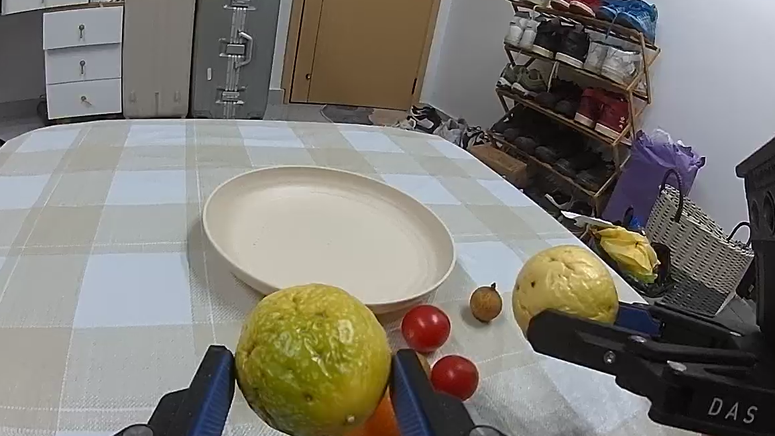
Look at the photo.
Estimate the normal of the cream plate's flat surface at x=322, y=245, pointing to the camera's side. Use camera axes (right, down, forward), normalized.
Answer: (0.25, -0.84, -0.48)
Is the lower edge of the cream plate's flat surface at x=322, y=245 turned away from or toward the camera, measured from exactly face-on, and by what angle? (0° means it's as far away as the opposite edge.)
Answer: 55 degrees toward the camera
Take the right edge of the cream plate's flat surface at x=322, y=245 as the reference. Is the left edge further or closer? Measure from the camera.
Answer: closer
